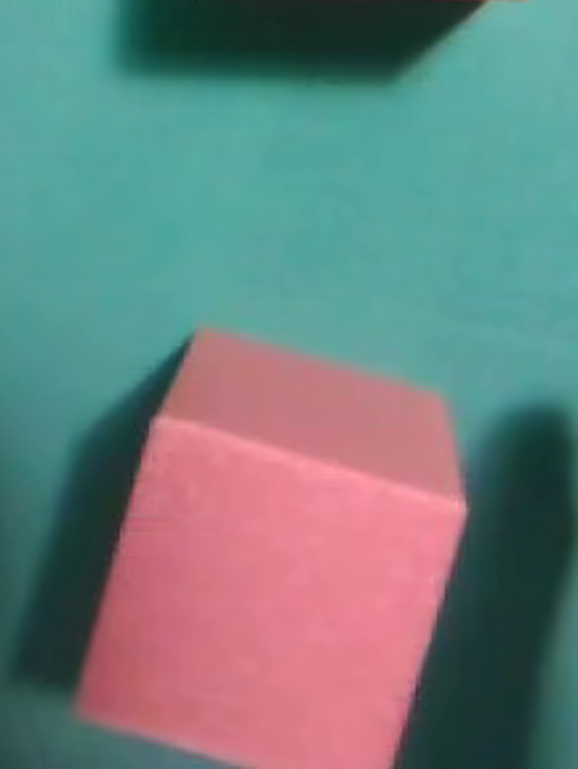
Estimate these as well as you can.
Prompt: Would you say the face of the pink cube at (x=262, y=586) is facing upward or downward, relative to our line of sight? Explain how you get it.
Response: Normal (right, down, forward): [-0.05, 0.30, -0.95]
Result: downward

